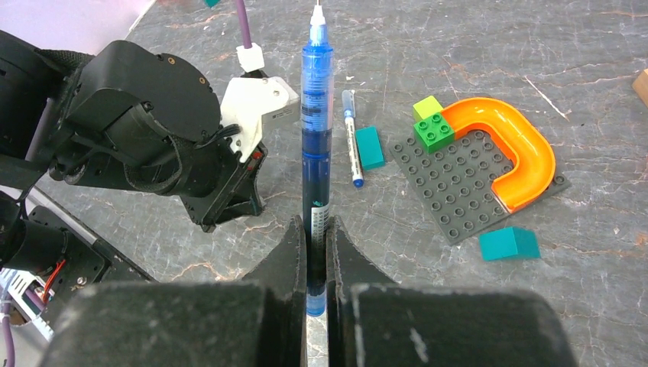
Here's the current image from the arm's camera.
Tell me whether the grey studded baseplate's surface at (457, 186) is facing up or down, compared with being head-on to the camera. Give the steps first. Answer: Normal (right, down, forward): [-0.28, -0.39, -0.88]
Result: up
